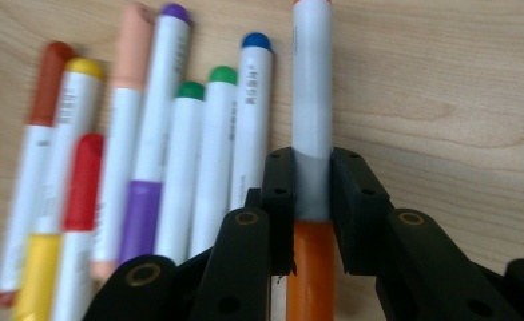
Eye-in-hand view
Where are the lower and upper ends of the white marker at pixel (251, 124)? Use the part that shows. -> (244, 210) and (259, 33)
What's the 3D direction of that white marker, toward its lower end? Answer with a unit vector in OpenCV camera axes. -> (-0.08, 0.99, -0.11)
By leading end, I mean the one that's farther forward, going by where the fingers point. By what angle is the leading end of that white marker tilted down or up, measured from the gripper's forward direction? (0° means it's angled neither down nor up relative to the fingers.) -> 65 degrees up.
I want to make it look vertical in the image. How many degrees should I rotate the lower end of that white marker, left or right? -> Turn it 5 degrees right.
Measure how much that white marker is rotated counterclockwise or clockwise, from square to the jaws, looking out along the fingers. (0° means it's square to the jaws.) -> 4 degrees clockwise.
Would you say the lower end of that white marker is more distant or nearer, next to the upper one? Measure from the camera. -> Nearer.
